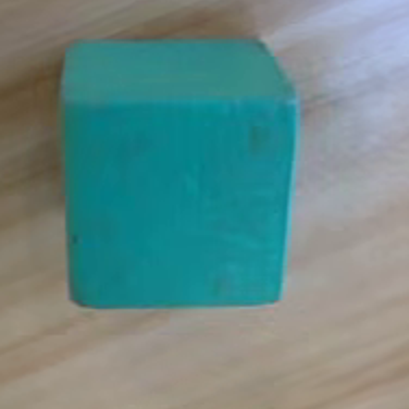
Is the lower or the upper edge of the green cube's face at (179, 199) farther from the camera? The lower edge
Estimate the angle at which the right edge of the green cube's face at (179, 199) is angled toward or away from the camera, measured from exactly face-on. Away from the camera by 4 degrees
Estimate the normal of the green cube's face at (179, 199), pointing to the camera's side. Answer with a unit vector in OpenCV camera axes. [0.10, 0.40, -0.91]
